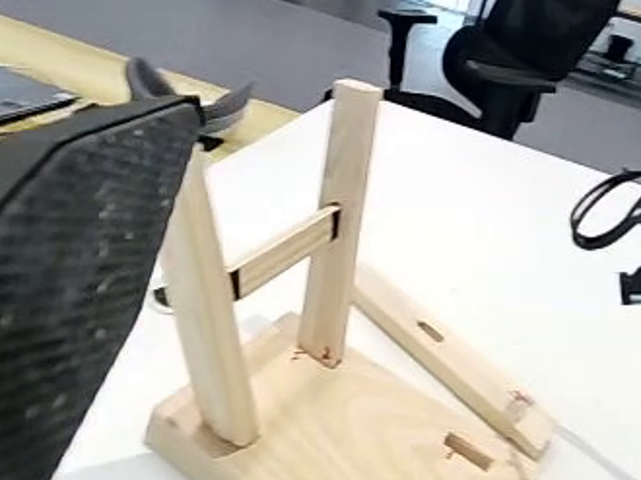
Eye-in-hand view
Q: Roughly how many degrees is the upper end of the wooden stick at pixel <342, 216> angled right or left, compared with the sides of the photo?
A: right by 8 deg
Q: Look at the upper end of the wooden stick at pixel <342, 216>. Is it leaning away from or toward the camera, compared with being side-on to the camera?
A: toward
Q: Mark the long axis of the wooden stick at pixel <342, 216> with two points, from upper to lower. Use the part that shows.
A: <361, 82> and <320, 365>
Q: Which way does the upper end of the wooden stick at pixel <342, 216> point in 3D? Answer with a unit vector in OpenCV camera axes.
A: x=0.10, y=-0.88, z=-0.47
